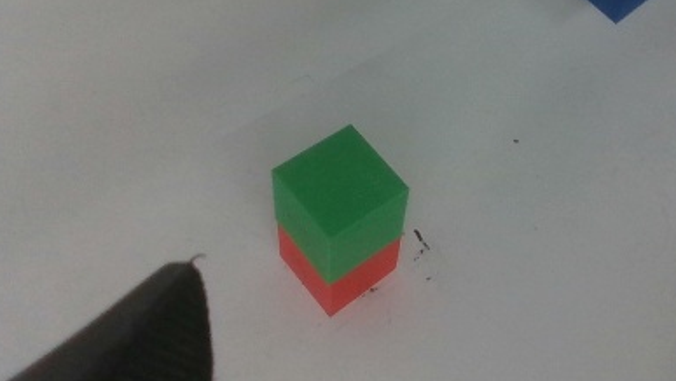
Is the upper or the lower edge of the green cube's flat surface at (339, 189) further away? Upper.
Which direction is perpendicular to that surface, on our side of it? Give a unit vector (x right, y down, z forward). [0.01, -0.47, -0.88]
